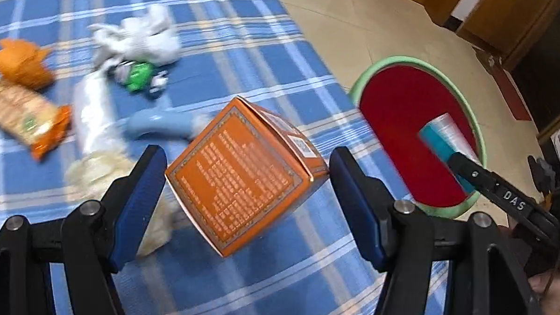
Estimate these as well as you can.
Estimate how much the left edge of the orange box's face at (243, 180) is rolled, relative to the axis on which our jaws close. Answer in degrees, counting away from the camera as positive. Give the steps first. Normal (right, down, forward): [-0.27, 0.04, -0.96]
Line between the fingertips: [0.99, -0.01, 0.11]
Result: 22
